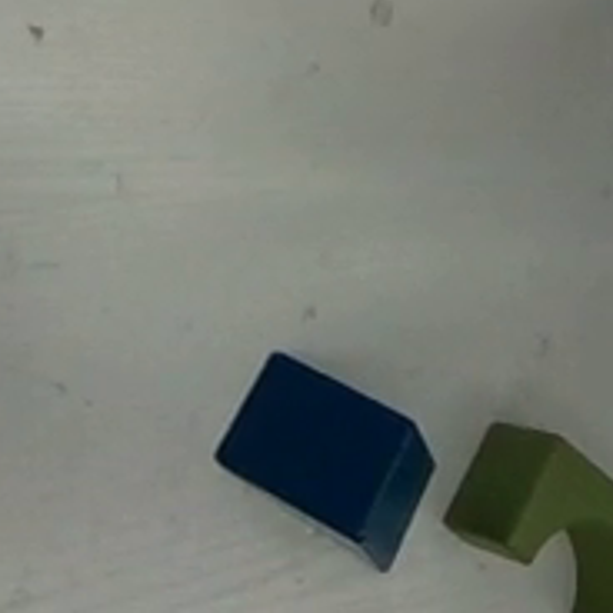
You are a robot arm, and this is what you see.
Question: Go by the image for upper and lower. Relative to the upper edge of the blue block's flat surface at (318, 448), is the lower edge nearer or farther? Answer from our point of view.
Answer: Nearer

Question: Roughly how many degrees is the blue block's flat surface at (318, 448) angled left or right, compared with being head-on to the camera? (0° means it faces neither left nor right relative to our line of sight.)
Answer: 11° left

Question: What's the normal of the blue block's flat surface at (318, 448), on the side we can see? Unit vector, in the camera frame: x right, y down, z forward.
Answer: x=-0.20, y=-0.28, z=-0.94

